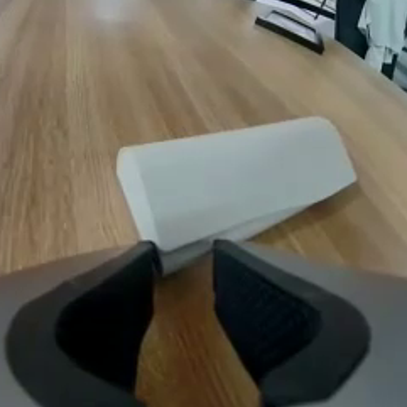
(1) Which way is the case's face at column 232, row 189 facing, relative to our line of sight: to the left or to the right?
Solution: To the right
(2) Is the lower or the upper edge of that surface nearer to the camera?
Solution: The lower edge
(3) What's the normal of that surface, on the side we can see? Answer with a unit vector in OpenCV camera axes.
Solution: (0.41, -0.23, -0.88)
